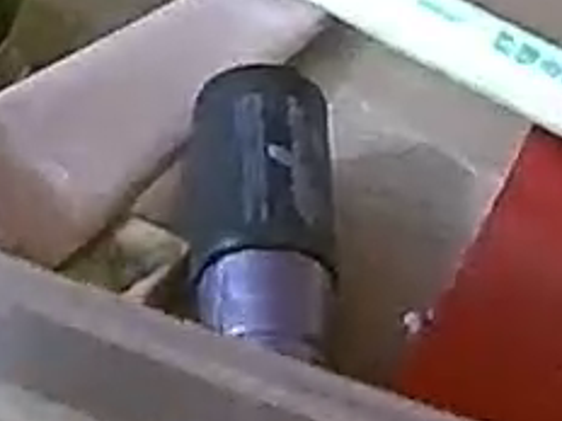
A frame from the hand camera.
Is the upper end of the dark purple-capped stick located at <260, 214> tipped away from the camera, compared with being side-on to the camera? Yep.
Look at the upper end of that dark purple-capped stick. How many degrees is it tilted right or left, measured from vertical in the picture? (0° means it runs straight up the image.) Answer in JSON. {"direction": "none", "degrees": 0}
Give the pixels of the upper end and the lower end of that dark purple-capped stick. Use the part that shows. <259, 64> and <261, 363>
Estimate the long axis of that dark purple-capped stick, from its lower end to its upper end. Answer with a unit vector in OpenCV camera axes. (-0.01, -0.82, 0.57)
